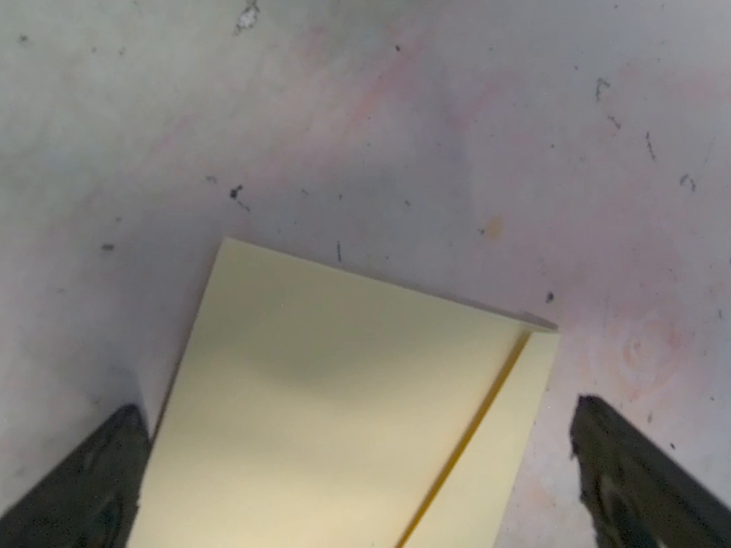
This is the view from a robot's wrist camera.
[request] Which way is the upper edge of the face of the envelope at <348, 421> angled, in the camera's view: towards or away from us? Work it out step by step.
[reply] Normal (right, down, forward): [0.41, 0.30, -0.86]
Result: Towards
